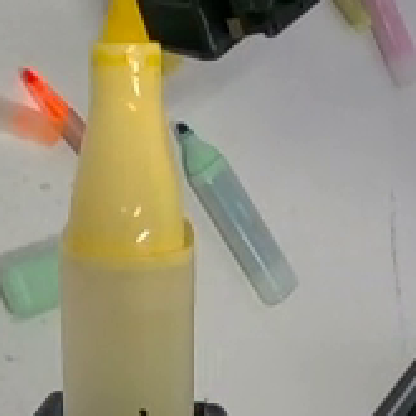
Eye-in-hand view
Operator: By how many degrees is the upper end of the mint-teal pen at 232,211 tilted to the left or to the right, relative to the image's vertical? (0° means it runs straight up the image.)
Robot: Left by 32 degrees
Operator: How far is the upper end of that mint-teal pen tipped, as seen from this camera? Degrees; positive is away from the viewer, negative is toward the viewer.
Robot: -12
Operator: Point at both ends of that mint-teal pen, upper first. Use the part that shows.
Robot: 178,124 and 285,298
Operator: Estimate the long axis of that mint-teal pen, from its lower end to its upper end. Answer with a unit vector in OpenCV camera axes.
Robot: [-0.52, -0.83, -0.18]
